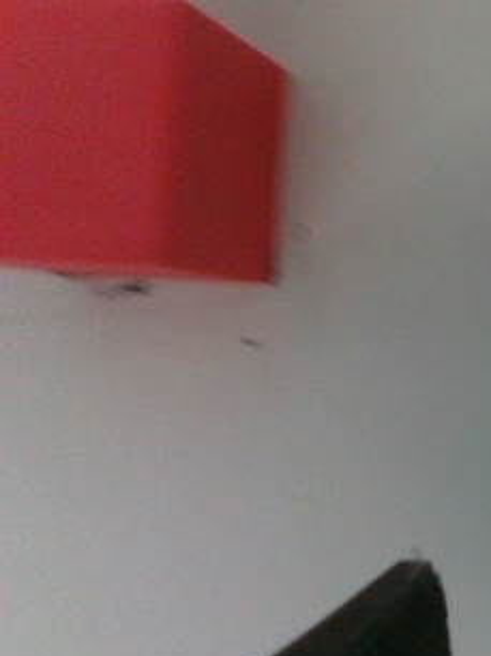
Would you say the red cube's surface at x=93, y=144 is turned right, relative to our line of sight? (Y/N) N
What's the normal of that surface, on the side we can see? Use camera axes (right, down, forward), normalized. [-0.25, 0.07, -0.97]
